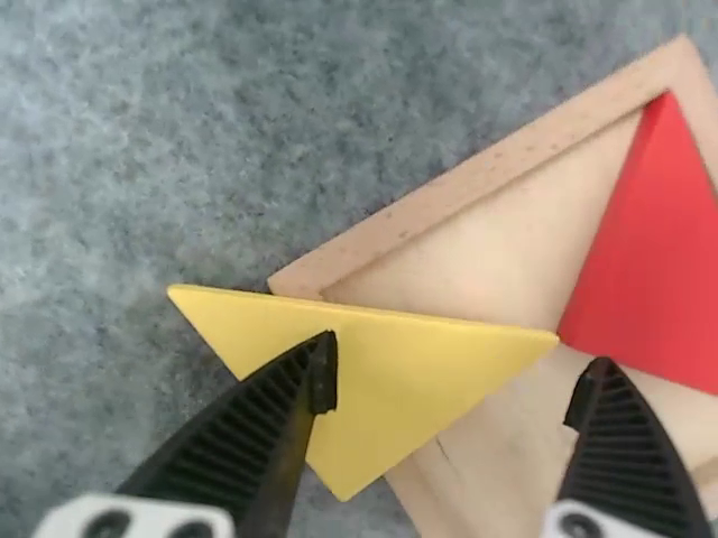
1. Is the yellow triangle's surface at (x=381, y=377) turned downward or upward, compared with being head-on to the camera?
downward
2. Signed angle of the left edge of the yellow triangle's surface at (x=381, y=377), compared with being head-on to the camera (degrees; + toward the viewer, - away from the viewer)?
5
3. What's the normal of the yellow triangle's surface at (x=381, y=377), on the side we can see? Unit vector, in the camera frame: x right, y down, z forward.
(0.03, 0.36, -0.93)
